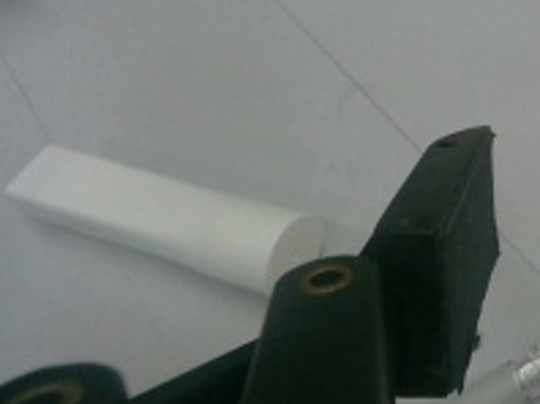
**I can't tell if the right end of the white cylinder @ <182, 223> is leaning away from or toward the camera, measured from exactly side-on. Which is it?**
Toward the camera.

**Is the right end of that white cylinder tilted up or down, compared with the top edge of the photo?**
Down.

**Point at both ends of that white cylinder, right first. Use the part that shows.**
<315, 262> and <15, 175>

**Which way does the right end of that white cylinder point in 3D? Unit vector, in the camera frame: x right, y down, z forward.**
(0.78, 0.26, -0.57)

